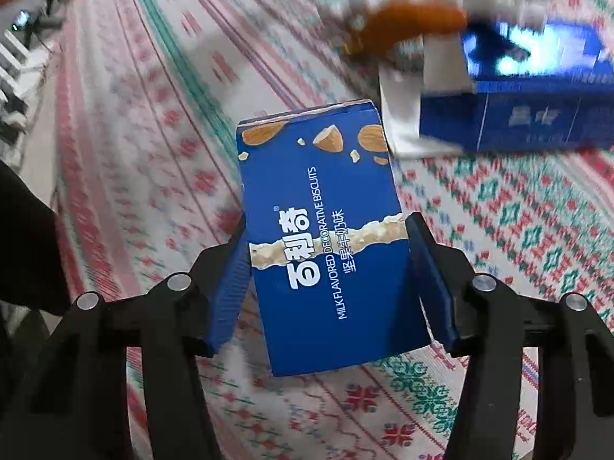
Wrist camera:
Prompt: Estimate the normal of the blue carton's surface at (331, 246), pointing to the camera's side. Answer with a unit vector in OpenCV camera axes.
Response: x=-0.09, y=-0.10, z=-0.99

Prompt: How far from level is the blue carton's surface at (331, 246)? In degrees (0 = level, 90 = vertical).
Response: 7°.

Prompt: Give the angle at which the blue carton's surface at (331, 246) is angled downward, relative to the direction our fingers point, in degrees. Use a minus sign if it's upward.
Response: -36

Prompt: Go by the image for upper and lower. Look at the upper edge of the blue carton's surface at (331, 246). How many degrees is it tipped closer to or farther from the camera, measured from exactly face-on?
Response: Farther by 2°.

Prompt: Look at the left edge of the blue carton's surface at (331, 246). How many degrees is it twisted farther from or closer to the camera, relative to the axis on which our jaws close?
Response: Farther by 1°.

